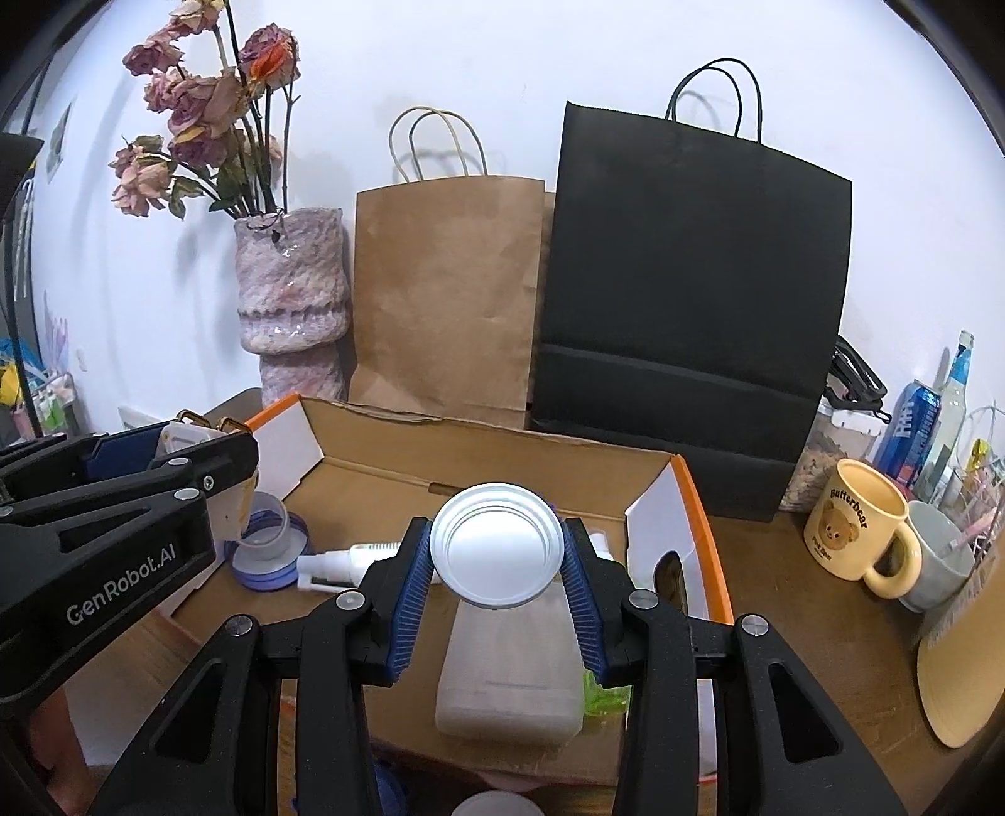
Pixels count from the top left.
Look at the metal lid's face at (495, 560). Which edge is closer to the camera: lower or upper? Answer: lower
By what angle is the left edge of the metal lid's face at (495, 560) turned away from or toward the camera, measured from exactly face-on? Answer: 0°
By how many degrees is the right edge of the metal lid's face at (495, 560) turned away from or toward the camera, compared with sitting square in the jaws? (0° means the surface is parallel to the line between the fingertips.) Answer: 0°
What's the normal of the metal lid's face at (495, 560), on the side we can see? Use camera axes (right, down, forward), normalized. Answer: x=0.01, y=-0.73, z=-0.68
